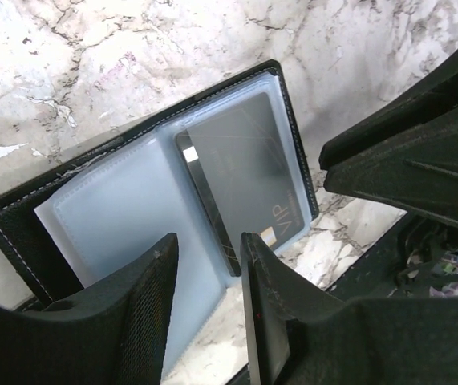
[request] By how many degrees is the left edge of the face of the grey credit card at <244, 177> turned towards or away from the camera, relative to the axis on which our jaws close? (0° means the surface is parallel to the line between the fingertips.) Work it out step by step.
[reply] Normal (right, down, forward): (0.56, 0.19, -0.81)
Line between the fingertips: (1.00, 0.00, 0.02)
Result: towards the camera by 33°
